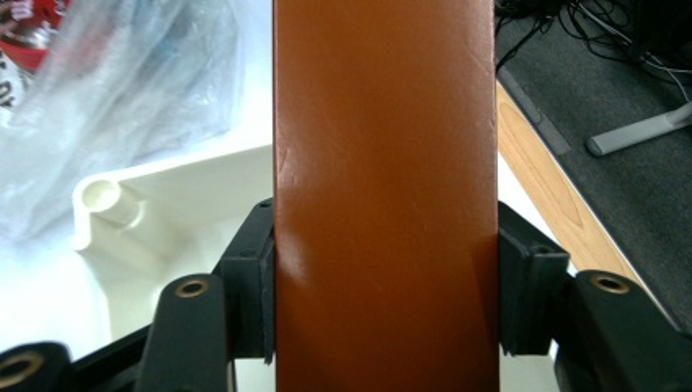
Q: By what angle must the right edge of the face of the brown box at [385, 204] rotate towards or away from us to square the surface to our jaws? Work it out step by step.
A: Normal (right, down, forward): [0.01, 0.00, -1.00]
Line between the fingertips: [1.00, 0.01, 0.01]
Result: 0°
